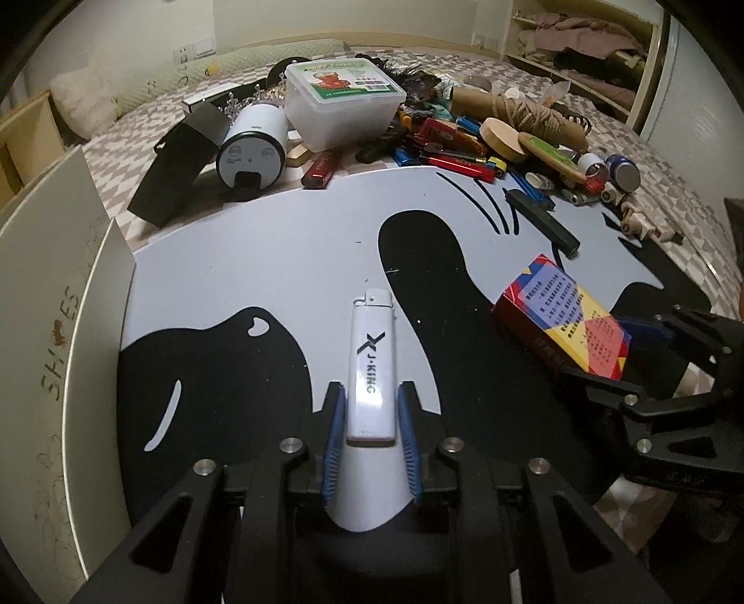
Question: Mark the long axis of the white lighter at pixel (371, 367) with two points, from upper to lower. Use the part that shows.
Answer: (371, 289) and (372, 445)

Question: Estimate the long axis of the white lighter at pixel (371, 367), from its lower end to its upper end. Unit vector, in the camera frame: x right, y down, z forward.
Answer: (-0.01, -0.78, 0.62)

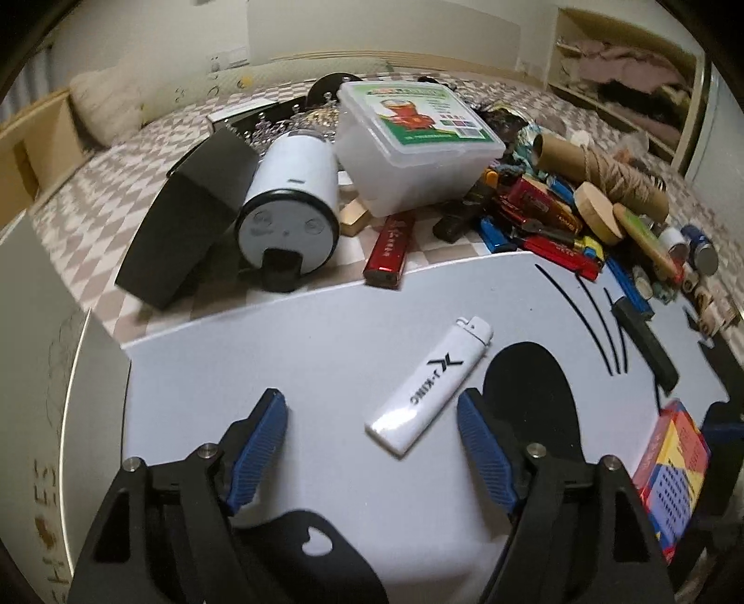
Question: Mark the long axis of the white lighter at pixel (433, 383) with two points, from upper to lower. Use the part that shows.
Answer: (482, 318) and (380, 444)

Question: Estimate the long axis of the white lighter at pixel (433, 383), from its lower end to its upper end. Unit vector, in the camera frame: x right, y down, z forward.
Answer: (0.67, -0.61, 0.42)

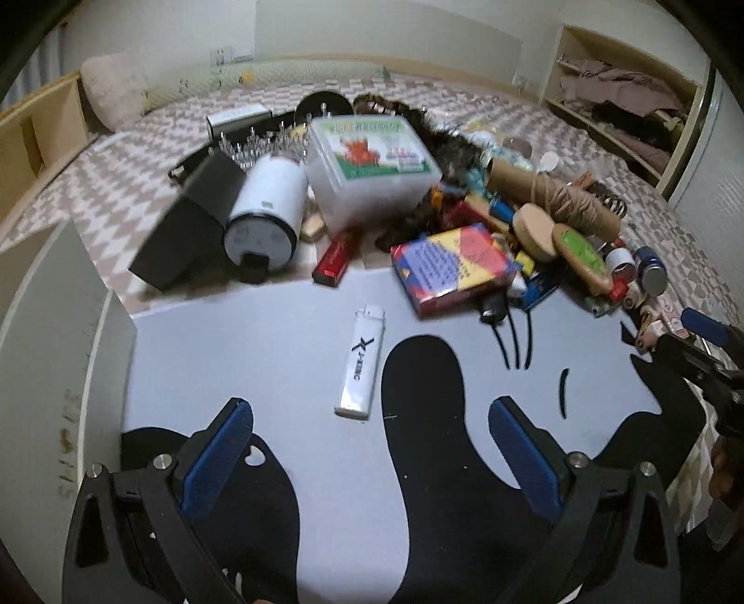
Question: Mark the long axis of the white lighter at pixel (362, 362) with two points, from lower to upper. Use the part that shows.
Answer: (353, 418) and (371, 305)

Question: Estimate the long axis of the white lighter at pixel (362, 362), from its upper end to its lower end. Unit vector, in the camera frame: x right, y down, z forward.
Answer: (-0.13, 0.80, -0.59)

